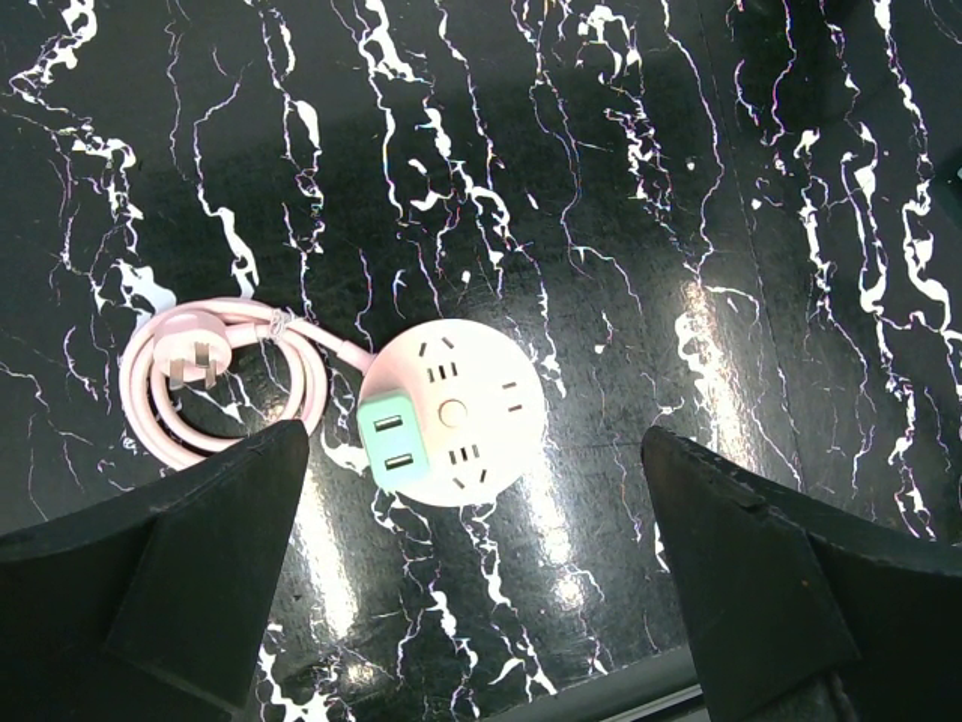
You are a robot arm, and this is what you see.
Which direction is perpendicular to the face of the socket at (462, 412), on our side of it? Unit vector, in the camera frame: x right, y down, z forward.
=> (0.15, 0.02, -0.99)
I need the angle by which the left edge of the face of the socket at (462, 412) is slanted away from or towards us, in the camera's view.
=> Towards by 7 deg.
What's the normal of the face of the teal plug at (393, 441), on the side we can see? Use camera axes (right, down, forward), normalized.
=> (0.12, 0.02, -0.99)
